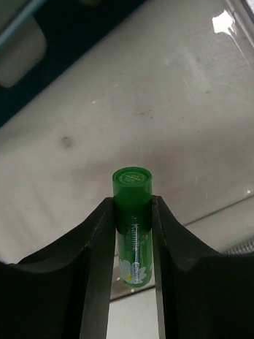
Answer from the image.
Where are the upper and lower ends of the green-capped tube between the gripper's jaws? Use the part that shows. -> column 132, row 166 and column 136, row 288
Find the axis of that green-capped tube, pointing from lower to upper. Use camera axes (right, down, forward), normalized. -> x=-0.03, y=-0.93, z=-0.38
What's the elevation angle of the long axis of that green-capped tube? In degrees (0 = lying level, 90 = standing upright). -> 6 degrees.
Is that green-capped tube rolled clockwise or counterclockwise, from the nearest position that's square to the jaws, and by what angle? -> 0 degrees.
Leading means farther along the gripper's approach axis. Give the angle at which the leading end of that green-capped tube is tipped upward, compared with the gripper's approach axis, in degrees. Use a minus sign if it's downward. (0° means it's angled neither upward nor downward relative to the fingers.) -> 61
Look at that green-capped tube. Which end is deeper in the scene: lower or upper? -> The lower end.
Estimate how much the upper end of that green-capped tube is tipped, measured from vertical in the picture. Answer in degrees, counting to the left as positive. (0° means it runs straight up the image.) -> 2
